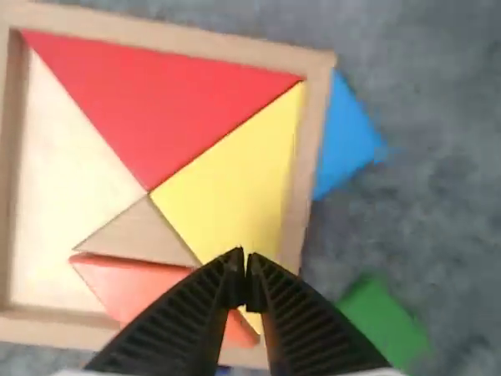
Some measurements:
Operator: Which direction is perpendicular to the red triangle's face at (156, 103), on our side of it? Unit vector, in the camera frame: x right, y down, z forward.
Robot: (-0.01, 0.07, -1.00)
